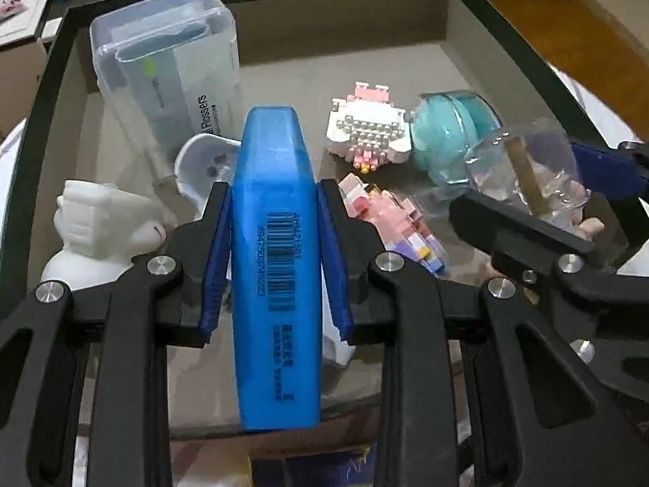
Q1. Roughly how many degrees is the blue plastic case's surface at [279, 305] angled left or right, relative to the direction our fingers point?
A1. 3 deg right

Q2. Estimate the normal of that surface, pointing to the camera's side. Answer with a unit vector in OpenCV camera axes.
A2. x=0.19, y=-0.11, z=-0.98

